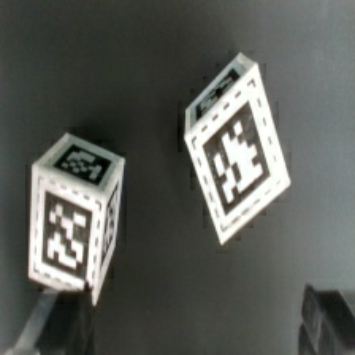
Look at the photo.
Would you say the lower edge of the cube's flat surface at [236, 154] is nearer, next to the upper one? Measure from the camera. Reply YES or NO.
NO
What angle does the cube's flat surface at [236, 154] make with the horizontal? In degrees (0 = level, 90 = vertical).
1°
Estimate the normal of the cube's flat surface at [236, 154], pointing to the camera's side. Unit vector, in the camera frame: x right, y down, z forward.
[-0.06, 0.31, -0.95]
